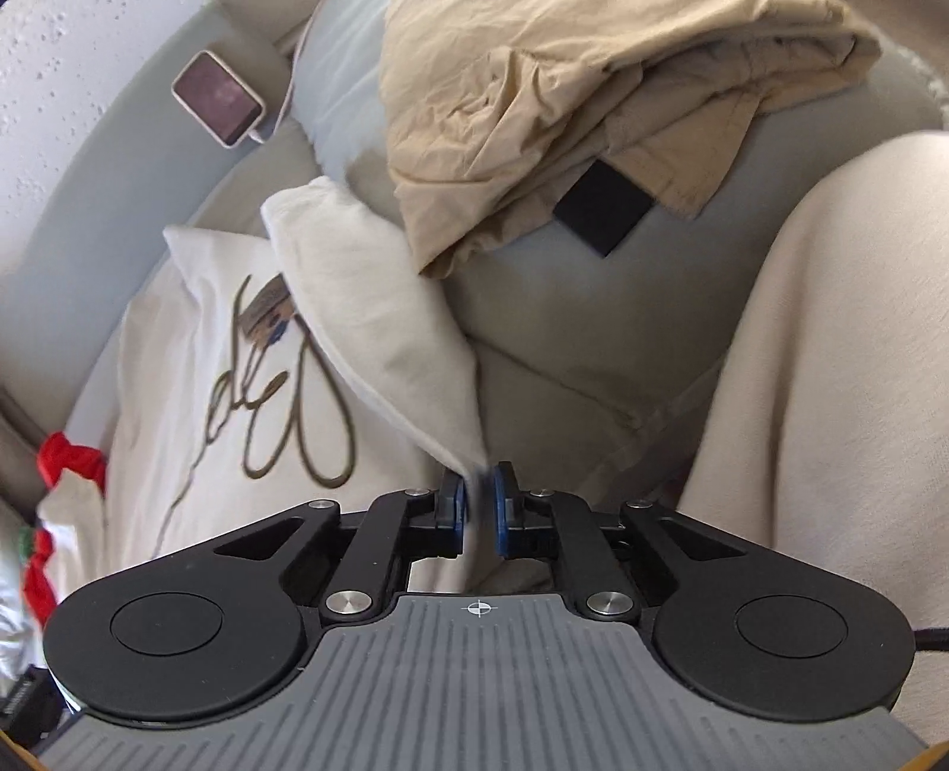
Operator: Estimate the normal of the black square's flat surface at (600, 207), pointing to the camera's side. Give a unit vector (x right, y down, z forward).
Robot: (-0.36, 0.36, -0.86)
